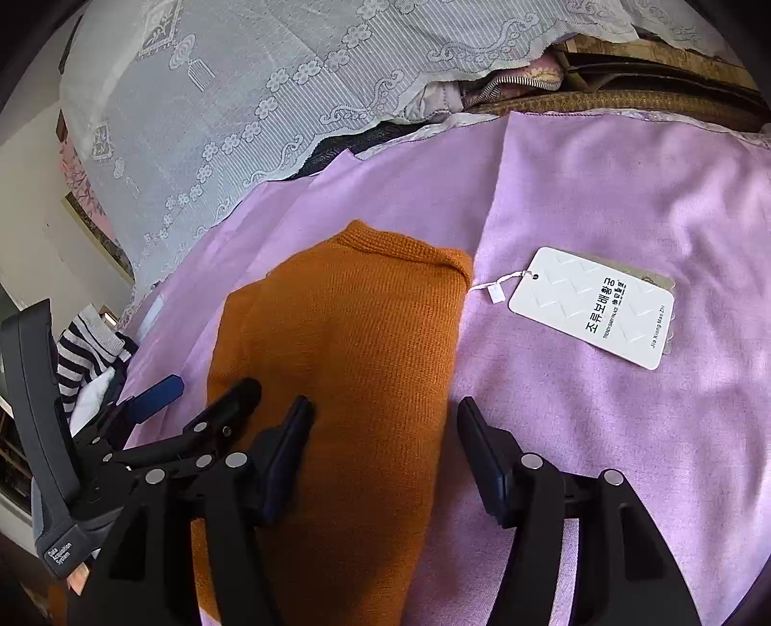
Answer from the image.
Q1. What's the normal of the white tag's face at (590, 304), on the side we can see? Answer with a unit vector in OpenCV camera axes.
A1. (-0.48, -0.56, -0.68)

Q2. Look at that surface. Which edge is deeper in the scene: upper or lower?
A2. upper

